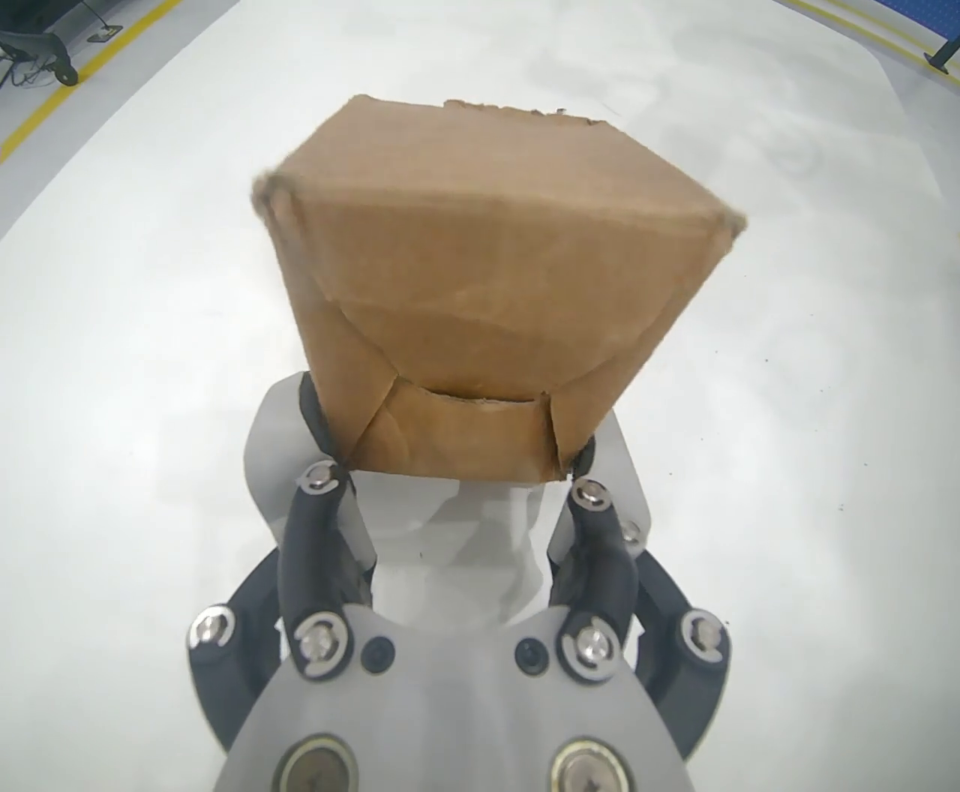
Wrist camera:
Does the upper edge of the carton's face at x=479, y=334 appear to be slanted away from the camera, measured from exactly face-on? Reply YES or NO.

NO

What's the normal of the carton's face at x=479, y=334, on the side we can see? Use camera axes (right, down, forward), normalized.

x=0.00, y=0.75, z=-0.66

